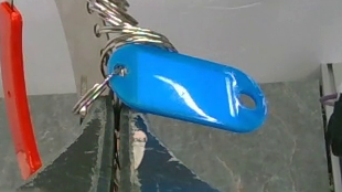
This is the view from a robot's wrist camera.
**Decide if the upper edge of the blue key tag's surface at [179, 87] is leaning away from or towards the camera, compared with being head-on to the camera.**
Away.

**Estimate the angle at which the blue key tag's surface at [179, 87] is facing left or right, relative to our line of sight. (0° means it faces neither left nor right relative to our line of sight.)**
9 deg right.

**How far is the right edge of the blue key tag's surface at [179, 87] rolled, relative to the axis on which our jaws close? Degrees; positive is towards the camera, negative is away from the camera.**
-3

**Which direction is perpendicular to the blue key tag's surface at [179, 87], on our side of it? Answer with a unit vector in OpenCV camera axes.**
(0.14, -0.14, -0.98)

